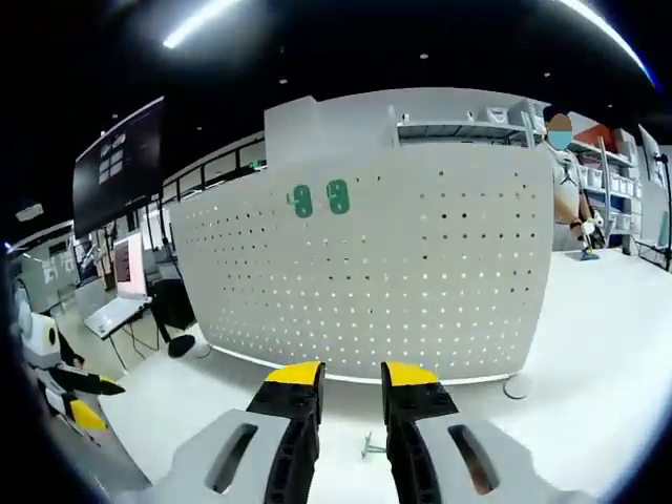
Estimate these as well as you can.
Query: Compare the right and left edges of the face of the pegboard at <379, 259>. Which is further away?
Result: left
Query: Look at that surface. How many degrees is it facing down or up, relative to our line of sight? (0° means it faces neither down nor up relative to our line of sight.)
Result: down by 17 degrees
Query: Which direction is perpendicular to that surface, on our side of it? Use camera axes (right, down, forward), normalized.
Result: x=-0.32, y=0.25, z=-0.91
